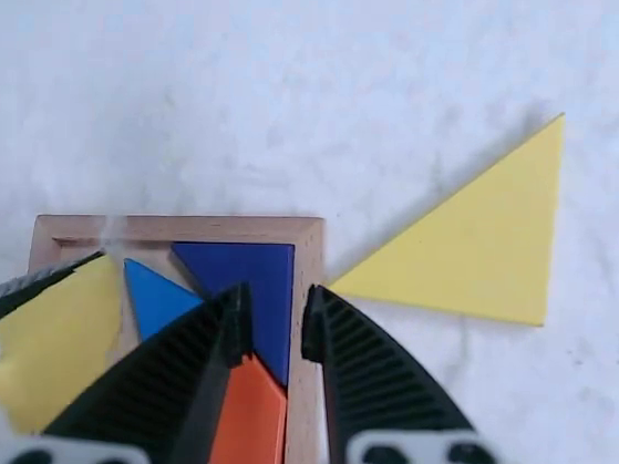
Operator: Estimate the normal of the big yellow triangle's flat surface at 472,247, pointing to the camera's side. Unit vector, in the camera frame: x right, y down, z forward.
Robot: [-0.13, -0.13, -0.98]
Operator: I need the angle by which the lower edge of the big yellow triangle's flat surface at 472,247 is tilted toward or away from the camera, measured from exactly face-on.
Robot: 6° toward the camera
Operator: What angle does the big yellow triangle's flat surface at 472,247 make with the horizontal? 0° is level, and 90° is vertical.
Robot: 3°
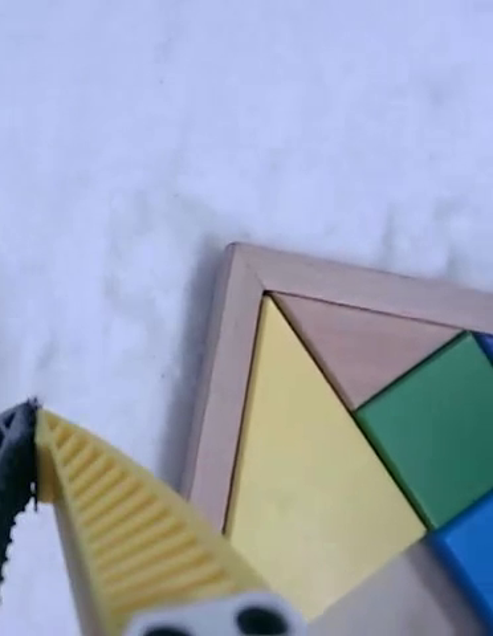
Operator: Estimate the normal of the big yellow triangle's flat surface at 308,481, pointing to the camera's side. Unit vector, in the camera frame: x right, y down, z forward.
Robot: [0.34, 0.00, -0.94]
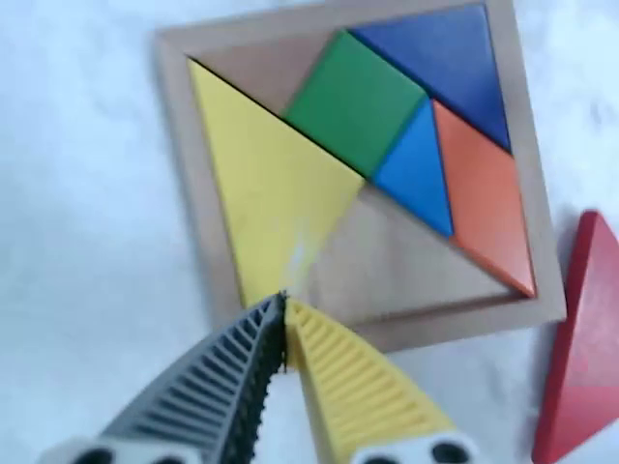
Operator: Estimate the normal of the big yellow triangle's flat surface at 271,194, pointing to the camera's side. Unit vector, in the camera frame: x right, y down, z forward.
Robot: [0.03, 0.10, -0.99]
